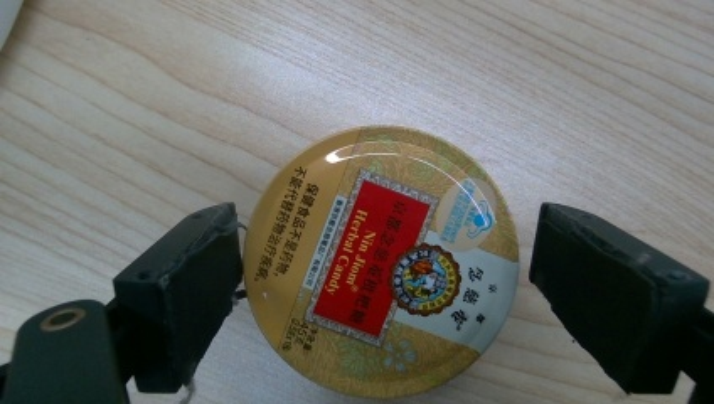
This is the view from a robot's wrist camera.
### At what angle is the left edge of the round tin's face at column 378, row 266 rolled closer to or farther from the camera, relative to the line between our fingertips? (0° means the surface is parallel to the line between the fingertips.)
Closer by 1°

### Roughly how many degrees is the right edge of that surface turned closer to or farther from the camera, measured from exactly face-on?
Farther by 5°

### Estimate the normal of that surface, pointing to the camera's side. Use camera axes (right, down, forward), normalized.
(0.02, 0.05, -1.00)

